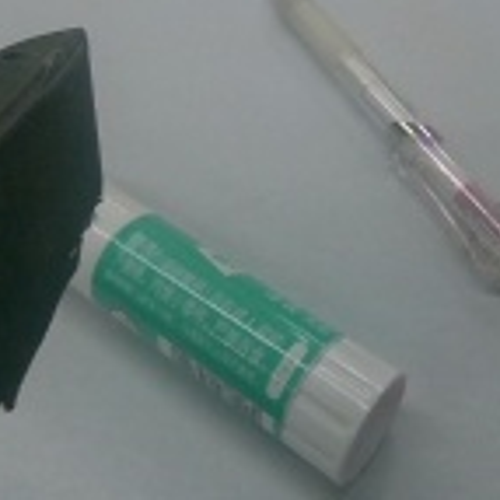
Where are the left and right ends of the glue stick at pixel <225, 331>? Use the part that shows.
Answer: <75, 228> and <381, 438>
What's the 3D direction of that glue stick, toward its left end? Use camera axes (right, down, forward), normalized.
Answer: [-0.77, -0.47, 0.43]
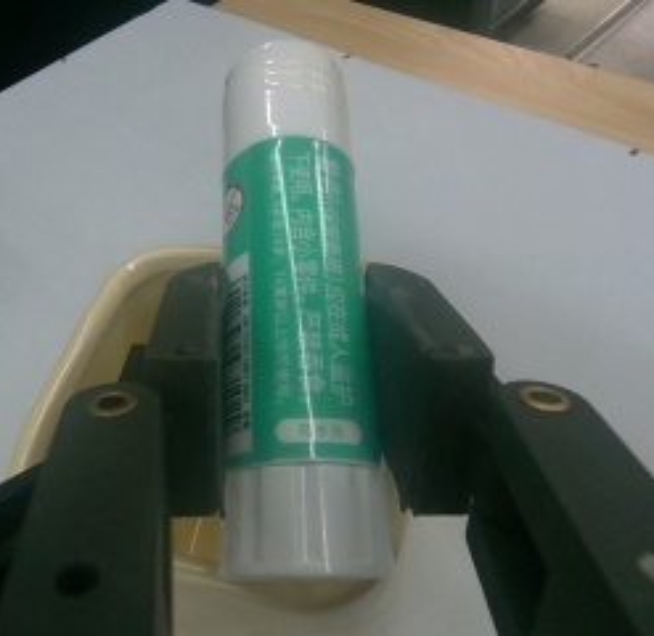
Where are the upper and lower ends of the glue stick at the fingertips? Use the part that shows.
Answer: <291, 42> and <297, 579>
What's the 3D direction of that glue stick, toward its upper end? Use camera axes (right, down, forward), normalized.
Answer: [-0.03, -0.92, 0.39]
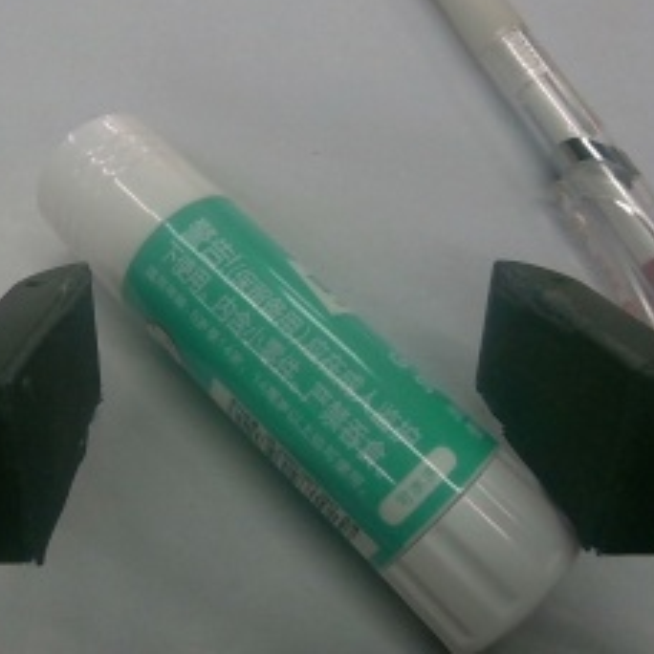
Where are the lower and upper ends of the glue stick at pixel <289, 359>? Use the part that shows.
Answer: <531, 609> and <72, 134>
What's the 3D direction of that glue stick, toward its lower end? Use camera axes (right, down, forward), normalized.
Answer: [0.69, 0.68, -0.24]
